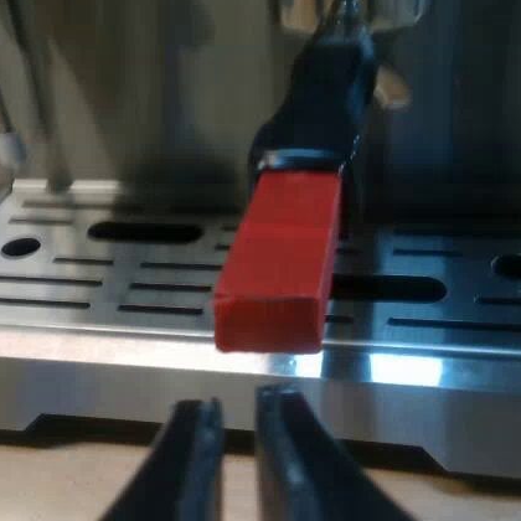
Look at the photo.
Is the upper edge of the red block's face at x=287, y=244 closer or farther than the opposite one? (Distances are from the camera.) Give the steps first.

Normal (right, down, forward): [-0.09, -0.81, -0.57]
Result: Farther.

